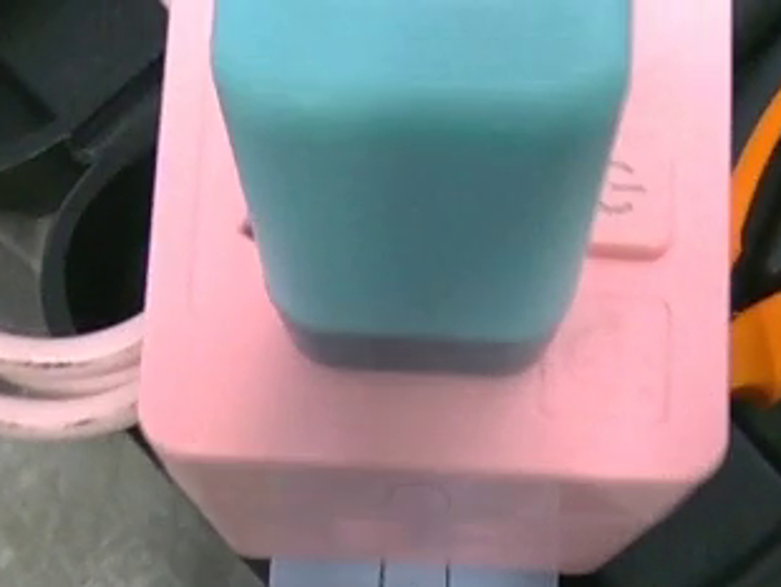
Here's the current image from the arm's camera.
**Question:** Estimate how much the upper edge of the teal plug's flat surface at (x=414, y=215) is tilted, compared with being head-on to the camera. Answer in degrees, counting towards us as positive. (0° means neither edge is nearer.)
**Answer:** 61

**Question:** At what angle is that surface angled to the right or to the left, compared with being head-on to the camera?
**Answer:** to the left by 1°

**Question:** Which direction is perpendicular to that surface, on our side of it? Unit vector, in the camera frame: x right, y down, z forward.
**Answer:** [-0.02, 0.90, -0.43]

